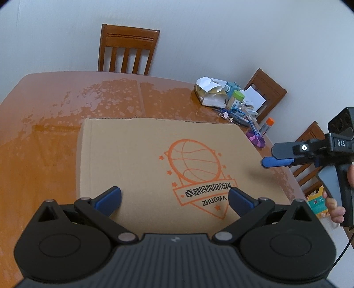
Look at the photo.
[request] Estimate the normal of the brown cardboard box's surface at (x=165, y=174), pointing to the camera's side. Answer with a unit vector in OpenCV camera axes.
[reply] [0.31, -0.70, -0.64]
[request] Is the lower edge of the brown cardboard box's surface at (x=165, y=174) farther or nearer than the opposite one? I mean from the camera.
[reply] nearer
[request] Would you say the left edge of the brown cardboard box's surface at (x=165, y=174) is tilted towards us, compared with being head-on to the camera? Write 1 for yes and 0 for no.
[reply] 1
